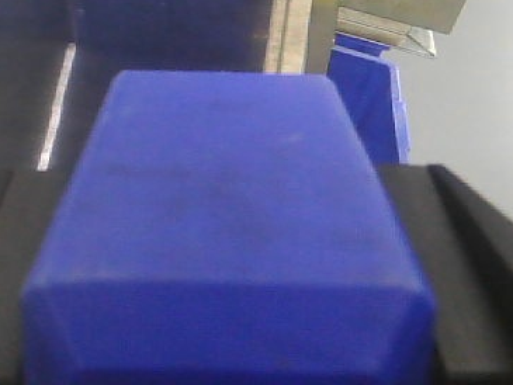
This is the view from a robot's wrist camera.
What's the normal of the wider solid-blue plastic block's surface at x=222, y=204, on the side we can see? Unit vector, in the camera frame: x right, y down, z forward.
x=0.01, y=-0.83, z=-0.55
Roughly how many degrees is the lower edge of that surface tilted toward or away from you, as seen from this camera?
55 degrees toward
